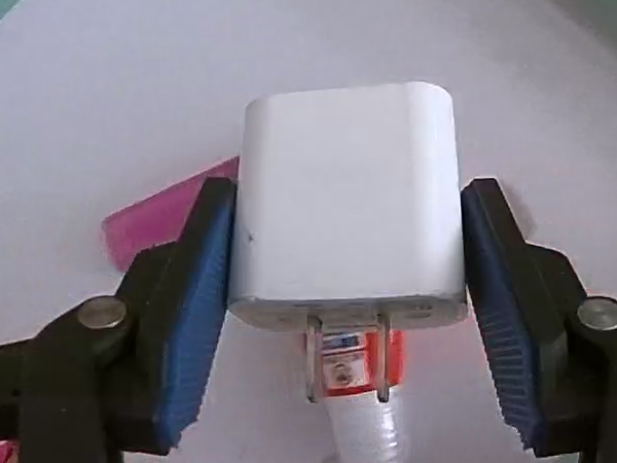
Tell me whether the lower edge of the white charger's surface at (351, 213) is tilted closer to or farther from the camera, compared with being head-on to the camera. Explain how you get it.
Normal (right, down, forward): [-0.10, -0.15, -0.98]
Result: Closer to the camera
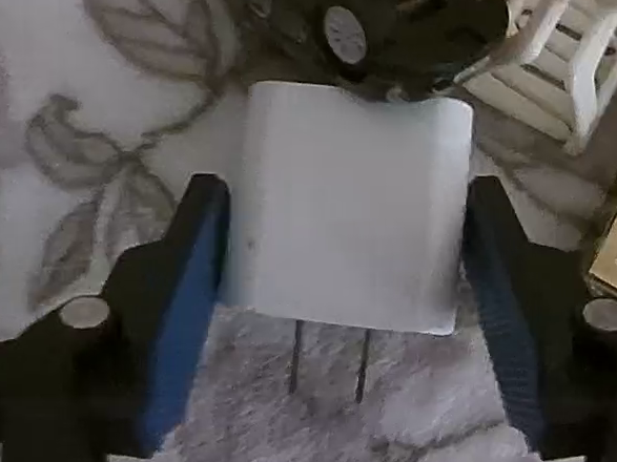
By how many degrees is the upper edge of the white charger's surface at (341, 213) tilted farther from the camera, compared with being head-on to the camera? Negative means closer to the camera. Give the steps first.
Normal (right, down, forward): [-0.11, -0.02, -0.99]
Result: 3
